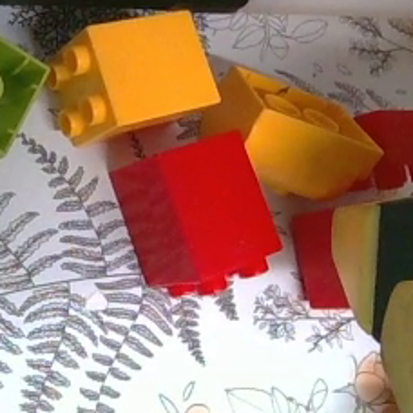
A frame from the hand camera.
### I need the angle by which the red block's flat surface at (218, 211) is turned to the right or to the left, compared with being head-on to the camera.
33 deg to the right.

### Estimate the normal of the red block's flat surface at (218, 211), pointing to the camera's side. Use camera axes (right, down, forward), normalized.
x=0.52, y=-0.15, z=-0.84

